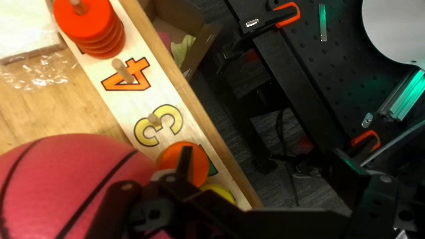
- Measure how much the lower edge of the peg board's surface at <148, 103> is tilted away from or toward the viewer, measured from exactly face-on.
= Toward the viewer by 8 deg
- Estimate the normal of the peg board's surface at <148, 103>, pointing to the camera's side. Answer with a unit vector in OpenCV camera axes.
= [0.11, -0.07, -0.99]
